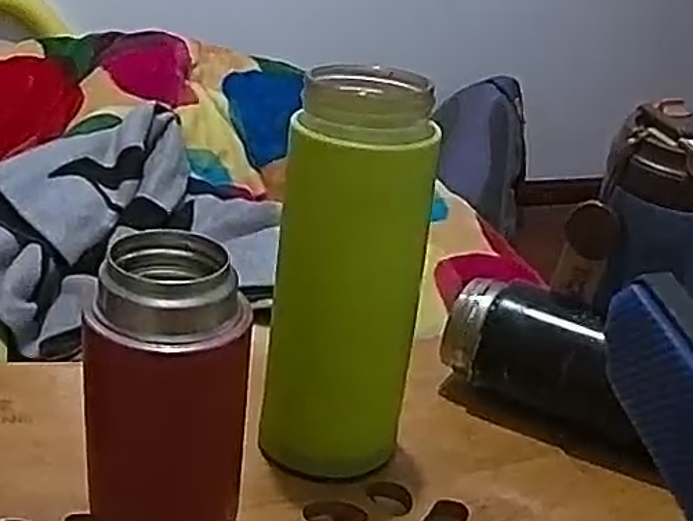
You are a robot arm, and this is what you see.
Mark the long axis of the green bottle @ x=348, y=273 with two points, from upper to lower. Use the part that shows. x=367, y=66 and x=325, y=478
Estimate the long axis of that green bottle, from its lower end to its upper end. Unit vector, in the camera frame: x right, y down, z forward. x=0.08, y=-0.91, z=-0.40
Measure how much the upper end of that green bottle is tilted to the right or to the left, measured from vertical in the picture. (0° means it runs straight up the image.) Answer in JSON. {"direction": "right", "degrees": 6}
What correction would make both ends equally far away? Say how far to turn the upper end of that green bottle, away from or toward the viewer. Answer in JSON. {"turn": "away", "degrees": 26}
